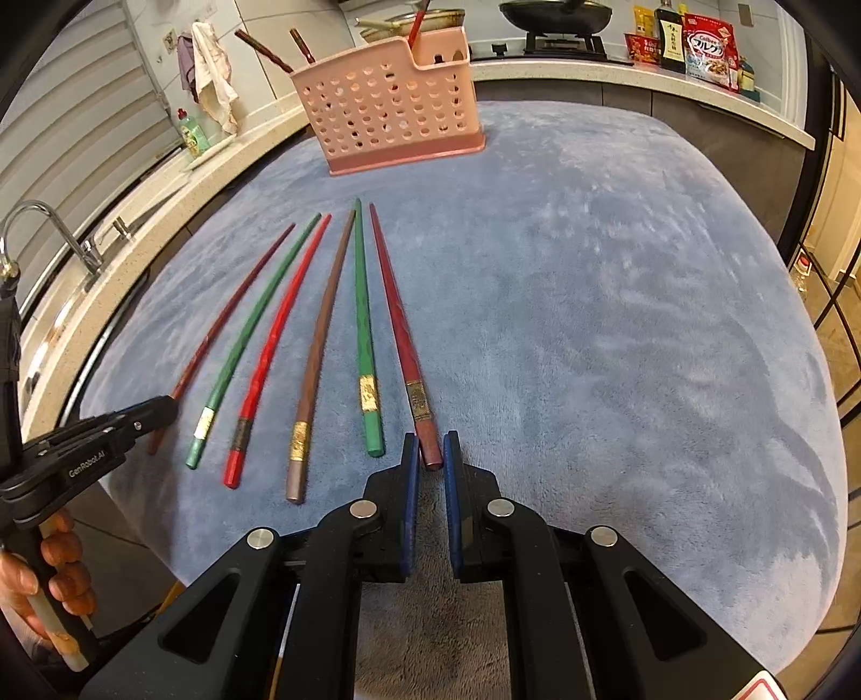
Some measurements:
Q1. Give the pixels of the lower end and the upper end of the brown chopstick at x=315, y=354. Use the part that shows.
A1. x=293, y=503 and x=354, y=209

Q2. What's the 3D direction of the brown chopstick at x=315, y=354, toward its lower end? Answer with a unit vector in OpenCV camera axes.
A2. x=0.03, y=0.80, z=-0.60

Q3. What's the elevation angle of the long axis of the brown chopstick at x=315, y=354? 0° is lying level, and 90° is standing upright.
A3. 1 deg

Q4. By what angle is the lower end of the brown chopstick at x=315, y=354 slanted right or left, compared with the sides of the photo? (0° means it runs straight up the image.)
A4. left by 12 deg

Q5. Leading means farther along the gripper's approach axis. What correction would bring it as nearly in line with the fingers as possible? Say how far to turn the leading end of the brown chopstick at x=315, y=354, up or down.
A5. turn it down by 40 deg

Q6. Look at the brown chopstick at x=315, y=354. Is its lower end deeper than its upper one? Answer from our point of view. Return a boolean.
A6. false

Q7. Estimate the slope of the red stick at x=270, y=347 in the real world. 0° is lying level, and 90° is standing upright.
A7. 0 deg

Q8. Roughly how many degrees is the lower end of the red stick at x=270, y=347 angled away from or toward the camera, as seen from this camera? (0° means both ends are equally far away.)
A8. toward the camera by 37 deg

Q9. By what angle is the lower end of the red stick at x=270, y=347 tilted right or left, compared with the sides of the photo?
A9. left by 20 deg

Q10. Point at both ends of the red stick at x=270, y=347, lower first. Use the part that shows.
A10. x=229, y=487 and x=330, y=214

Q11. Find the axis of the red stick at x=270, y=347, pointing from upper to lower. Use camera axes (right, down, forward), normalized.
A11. x=-0.05, y=0.81, z=-0.58

